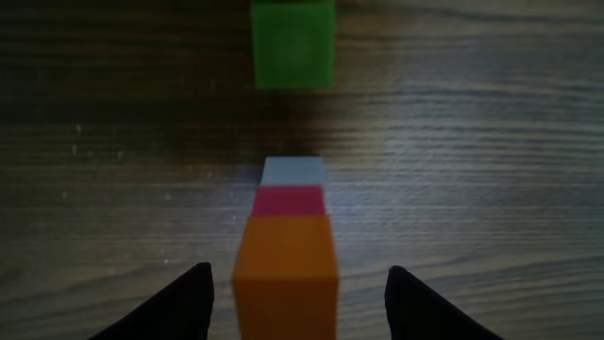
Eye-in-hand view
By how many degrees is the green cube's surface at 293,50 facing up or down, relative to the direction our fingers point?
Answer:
4 degrees up
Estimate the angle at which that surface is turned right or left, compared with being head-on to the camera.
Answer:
4 degrees right
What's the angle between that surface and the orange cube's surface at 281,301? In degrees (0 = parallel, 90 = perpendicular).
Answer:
4 degrees
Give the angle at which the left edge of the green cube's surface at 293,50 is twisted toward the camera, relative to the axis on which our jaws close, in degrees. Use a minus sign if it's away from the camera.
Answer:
8
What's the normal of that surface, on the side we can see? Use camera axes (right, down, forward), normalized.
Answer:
[0.09, 0.38, -0.92]
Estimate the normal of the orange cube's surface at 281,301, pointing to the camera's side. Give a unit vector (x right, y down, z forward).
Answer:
[0.03, 0.33, -0.94]
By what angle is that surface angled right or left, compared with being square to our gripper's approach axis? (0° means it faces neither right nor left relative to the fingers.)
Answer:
5 degrees right
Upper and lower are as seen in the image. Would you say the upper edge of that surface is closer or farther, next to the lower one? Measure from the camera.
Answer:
closer
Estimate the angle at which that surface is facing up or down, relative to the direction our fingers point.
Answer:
7 degrees up
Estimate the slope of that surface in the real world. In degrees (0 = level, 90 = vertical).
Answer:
6 degrees
